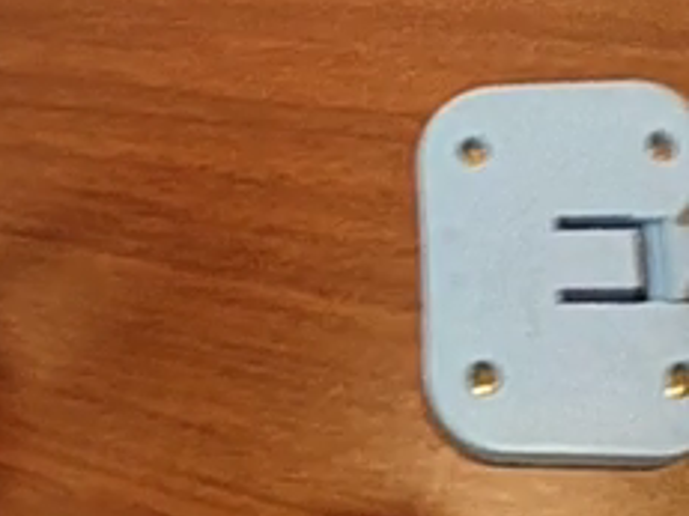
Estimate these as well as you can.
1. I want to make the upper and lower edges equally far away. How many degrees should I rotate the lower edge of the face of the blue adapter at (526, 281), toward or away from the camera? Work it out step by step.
Normal (right, down, forward): [-0.12, -0.30, -0.95]
Result: Turn it 16° away from the camera.
